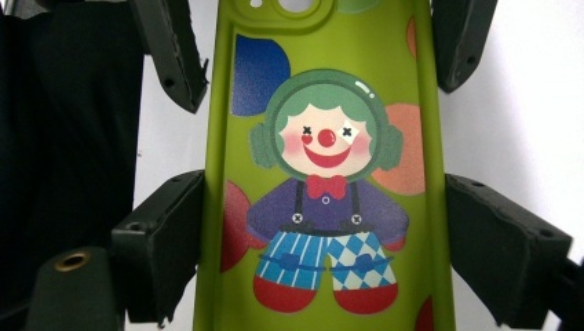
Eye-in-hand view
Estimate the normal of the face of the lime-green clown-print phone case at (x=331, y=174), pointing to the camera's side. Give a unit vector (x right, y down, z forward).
[-0.02, -0.16, -0.99]
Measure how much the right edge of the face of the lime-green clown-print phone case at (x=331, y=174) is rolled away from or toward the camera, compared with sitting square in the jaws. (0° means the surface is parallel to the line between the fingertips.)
2° toward
